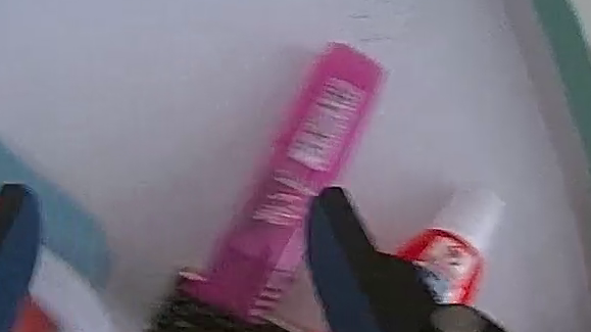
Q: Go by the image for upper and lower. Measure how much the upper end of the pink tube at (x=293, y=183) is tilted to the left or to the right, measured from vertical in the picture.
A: 26 degrees right
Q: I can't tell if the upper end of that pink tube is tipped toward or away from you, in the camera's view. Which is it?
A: away
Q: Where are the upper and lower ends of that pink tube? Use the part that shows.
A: (x=355, y=49) and (x=224, y=315)
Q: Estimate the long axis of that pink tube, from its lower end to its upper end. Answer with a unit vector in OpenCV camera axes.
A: [0.40, -0.84, 0.37]
